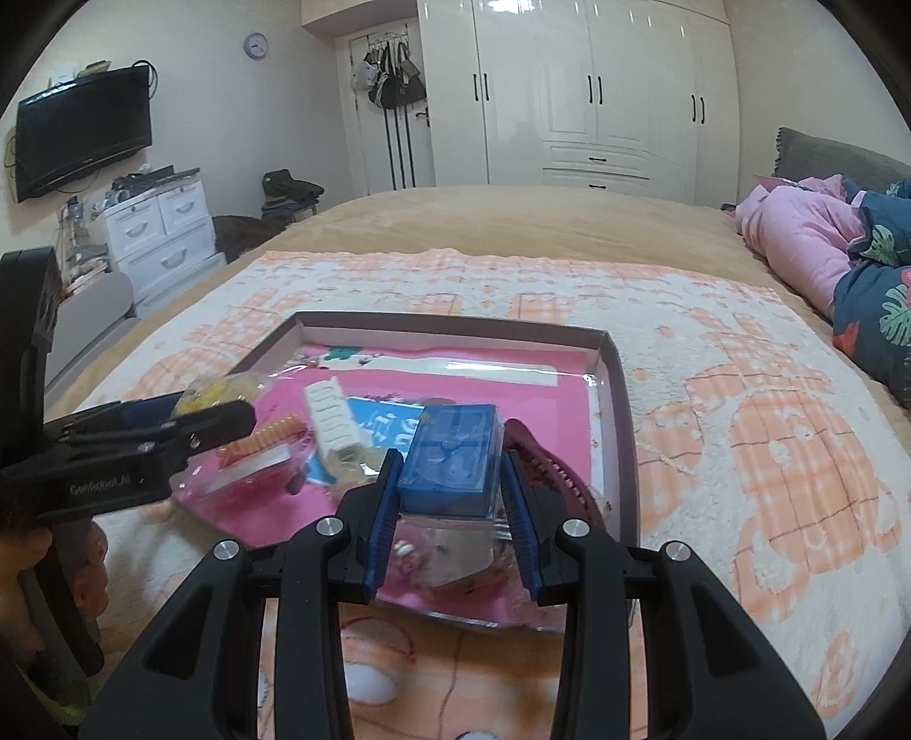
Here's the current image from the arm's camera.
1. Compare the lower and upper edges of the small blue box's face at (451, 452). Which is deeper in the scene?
Upper
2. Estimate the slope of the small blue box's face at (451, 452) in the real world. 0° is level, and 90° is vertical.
6°
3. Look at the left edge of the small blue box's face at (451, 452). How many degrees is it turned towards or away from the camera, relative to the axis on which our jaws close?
Away by 10°
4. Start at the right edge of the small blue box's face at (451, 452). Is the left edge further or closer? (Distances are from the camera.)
Further
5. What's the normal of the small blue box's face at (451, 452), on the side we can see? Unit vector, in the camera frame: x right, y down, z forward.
x=-0.16, y=-0.79, z=-0.59
